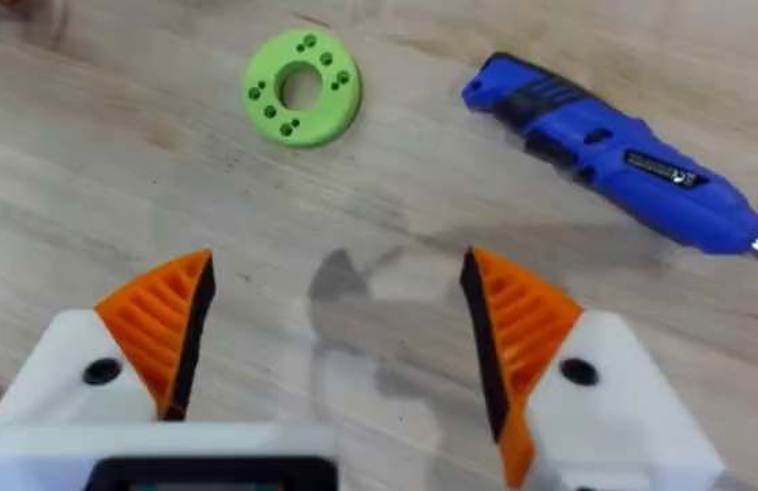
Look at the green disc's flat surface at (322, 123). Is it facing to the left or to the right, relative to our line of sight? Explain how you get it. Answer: Normal (right, down, forward): (-0.08, -0.01, -1.00)
Result: to the left
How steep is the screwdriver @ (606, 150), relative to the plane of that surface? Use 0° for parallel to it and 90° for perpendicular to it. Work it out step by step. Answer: Ends: right (757, 252); left (479, 65)
Axis, left to right (right, down, forward): (0.75, 0.64, -0.18)
Other normal: (-0.08, -0.01, -1.00)
Result: 7°
